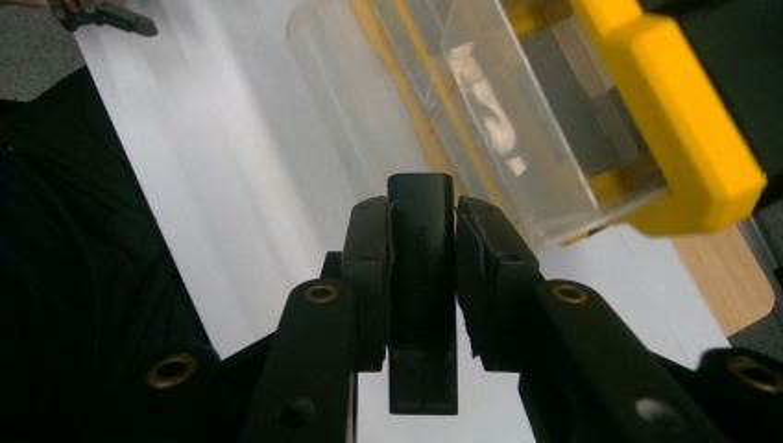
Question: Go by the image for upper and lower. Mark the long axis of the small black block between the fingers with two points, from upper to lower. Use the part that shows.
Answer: <422, 173> and <419, 414>

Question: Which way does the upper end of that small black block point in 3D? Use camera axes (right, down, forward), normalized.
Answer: (0.03, -0.98, 0.20)

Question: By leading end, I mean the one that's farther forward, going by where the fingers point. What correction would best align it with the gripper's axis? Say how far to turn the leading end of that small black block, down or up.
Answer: turn it 60° down

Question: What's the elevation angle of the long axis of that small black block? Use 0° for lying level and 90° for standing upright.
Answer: 6°

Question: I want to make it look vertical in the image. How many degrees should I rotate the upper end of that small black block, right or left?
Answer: turn it 1° left

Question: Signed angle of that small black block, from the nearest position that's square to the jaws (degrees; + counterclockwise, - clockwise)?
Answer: -2

